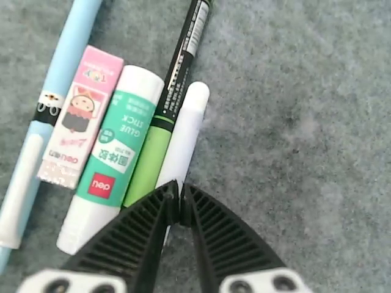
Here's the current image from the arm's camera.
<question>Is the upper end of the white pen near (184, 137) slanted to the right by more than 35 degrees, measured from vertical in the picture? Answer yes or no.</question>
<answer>No</answer>
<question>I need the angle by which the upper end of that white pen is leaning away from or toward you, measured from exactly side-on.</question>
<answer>7 degrees away</answer>
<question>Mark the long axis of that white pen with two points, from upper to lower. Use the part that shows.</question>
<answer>(201, 82) and (168, 191)</answer>
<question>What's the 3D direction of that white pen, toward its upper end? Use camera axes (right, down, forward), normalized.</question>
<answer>[0.28, -0.95, 0.10]</answer>
